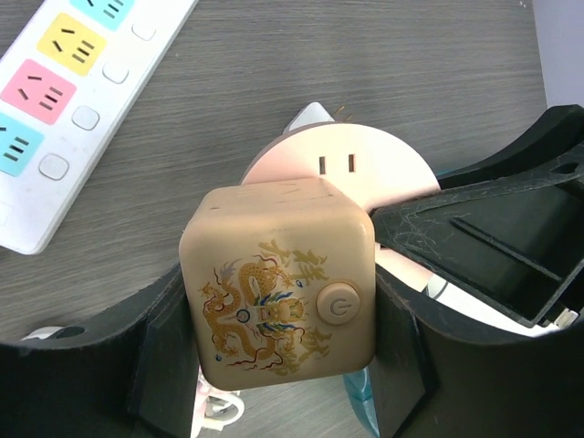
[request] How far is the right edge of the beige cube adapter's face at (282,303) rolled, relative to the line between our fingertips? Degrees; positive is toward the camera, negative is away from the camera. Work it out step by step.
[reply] Normal (right, down, forward): x=0.11, y=0.22, z=-0.97
Line between the fingertips: x=1.00, y=0.00, z=0.01
Result: -6
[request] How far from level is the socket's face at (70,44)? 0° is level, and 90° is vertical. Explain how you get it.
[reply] Normal (right, down, forward): x=0.44, y=-0.02, z=-0.90
Up: x=0.43, y=-0.02, z=-0.90
Result: 1°
